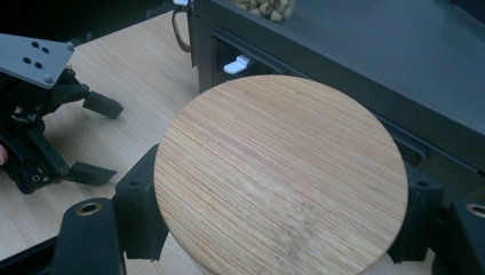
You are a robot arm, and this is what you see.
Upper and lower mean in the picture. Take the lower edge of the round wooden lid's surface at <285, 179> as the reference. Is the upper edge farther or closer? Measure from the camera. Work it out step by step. Normal (right, down, forward): x=-0.04, y=-0.54, z=-0.84
Result: Farther.
